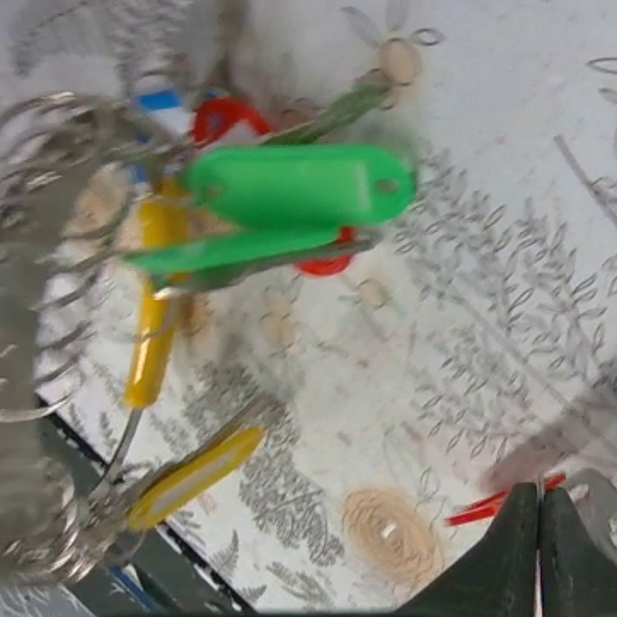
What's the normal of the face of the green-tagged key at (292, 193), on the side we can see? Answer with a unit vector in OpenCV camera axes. x=-0.08, y=0.62, z=-0.78
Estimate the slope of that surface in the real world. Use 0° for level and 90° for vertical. 37 degrees.
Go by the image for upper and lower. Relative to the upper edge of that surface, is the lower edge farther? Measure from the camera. Yes.
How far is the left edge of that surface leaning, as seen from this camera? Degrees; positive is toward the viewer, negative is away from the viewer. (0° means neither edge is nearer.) -7
